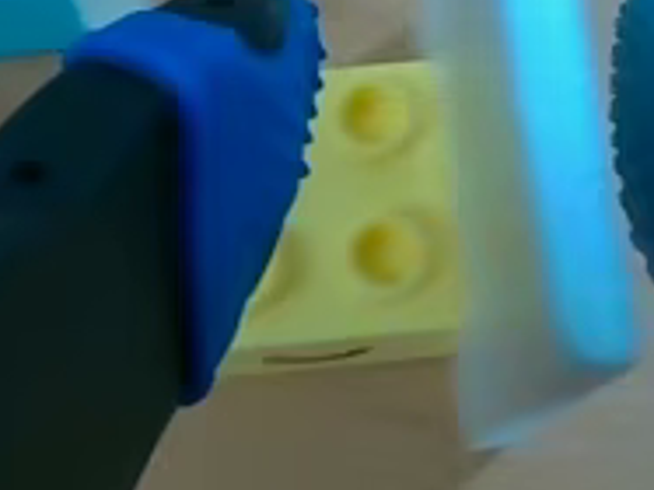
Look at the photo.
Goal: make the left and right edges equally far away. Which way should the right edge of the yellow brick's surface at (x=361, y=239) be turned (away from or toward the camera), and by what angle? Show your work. Normal (right, down, forward): x=0.01, y=-0.19, z=-0.98
Result: turn it toward the camera by 2 degrees
